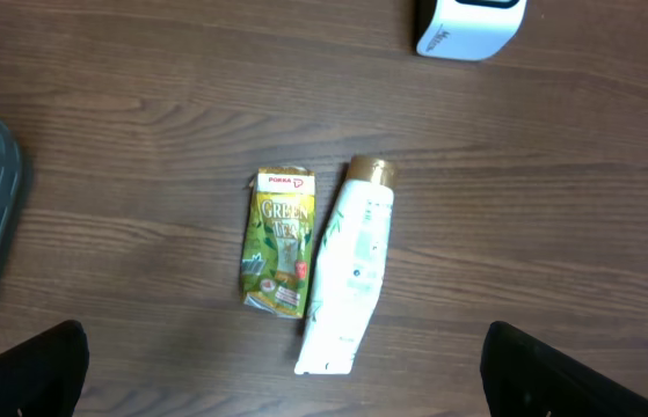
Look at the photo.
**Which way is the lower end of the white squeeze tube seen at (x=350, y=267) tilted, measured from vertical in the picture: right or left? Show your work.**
Ends: lower (x=322, y=382); upper (x=376, y=159)
Result: left

